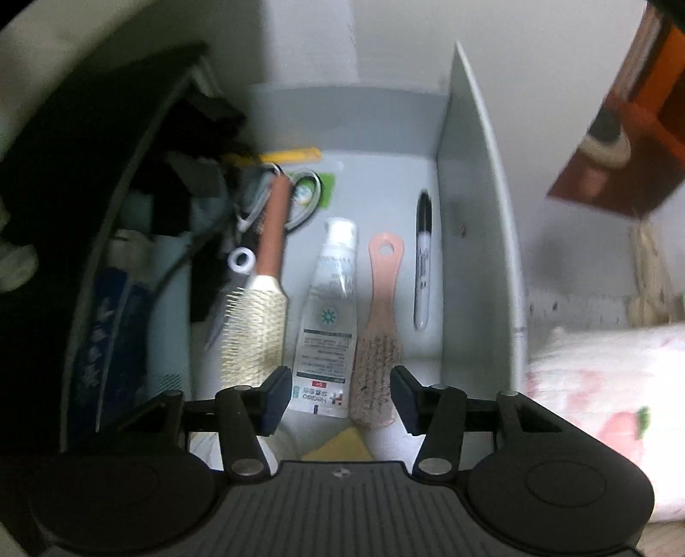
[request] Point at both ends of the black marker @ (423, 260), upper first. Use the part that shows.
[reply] (423, 190) and (420, 330)
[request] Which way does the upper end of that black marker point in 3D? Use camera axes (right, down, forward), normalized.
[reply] [0.10, -0.95, 0.29]
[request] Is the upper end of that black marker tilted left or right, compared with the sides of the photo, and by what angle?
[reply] 1° right
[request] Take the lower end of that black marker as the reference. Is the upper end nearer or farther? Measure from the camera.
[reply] farther
